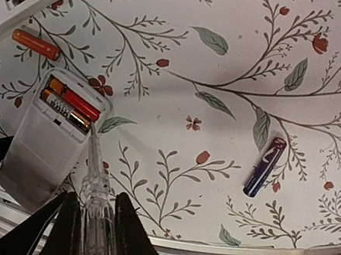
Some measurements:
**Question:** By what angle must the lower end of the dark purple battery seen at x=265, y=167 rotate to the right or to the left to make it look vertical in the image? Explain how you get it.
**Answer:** Ends: lower x=246, y=194; upper x=282, y=138
Result: Turn it 33 deg right.

